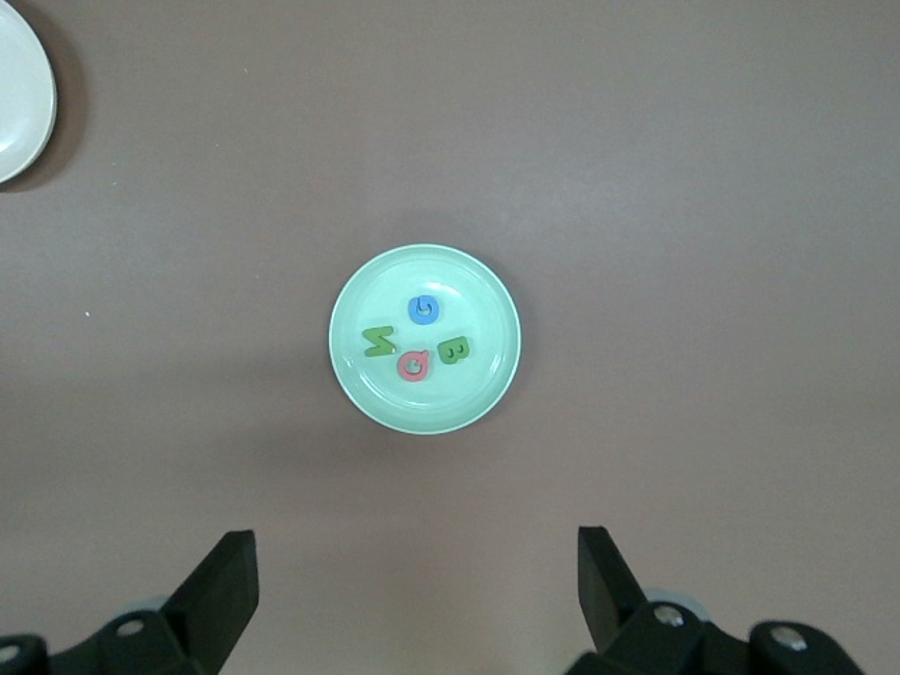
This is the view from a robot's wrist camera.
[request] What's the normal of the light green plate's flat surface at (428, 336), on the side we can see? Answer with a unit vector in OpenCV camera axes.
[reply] [-0.03, 0.11, -0.99]
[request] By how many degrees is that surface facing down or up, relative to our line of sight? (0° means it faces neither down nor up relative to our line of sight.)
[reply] Down by 6°
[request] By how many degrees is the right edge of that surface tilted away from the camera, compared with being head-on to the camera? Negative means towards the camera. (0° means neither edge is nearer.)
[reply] -4
